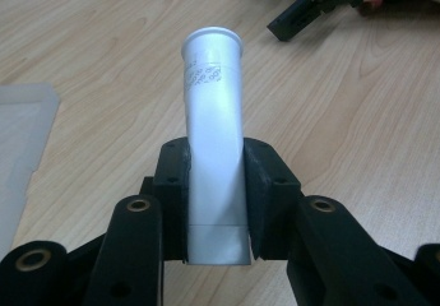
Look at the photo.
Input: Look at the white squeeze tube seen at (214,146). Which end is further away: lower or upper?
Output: Upper
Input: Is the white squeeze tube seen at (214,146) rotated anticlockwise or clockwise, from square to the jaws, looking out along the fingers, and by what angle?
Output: Anticlockwise by 2 degrees
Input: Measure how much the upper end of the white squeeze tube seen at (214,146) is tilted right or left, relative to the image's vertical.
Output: Left by 2 degrees
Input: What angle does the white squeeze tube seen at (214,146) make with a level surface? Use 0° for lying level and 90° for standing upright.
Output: 18 degrees
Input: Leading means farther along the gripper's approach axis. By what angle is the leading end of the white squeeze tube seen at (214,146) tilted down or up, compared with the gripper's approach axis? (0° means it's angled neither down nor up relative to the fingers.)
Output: Up by 57 degrees
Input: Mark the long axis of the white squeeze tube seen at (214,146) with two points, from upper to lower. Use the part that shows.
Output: (209,27) and (219,264)
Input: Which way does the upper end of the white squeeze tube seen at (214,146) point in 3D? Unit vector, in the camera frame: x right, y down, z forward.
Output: (-0.05, -0.97, 0.25)
